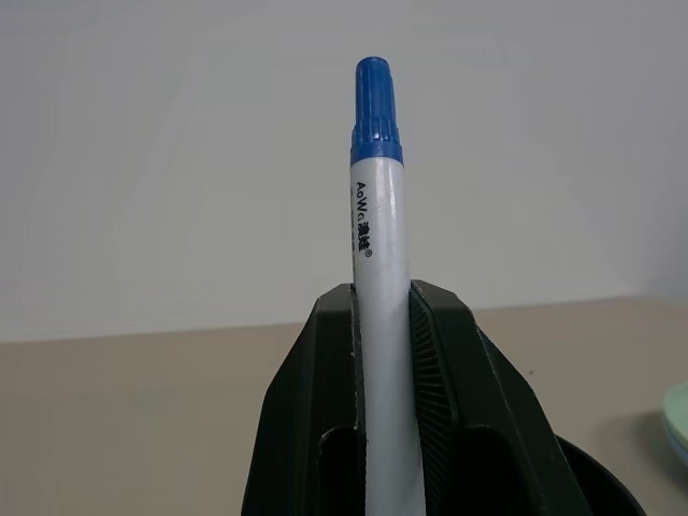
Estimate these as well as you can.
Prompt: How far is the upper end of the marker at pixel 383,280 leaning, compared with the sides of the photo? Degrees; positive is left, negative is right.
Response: 3

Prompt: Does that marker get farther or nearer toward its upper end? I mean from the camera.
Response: farther

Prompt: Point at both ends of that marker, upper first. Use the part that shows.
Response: 372,57 and 393,515

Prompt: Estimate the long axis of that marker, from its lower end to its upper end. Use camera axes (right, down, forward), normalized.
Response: (-0.02, -0.95, 0.30)

